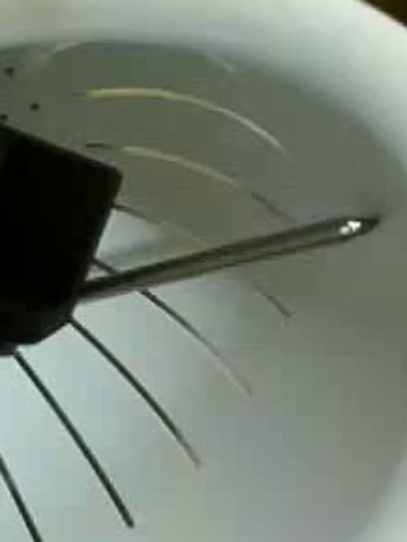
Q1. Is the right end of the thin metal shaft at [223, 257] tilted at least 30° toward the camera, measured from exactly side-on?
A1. no

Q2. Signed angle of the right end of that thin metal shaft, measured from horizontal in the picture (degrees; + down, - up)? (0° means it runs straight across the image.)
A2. -14

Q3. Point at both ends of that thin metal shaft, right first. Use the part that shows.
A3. [378, 220] and [76, 293]

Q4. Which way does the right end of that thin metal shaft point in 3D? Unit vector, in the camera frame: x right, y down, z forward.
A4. [0.90, -0.23, -0.36]

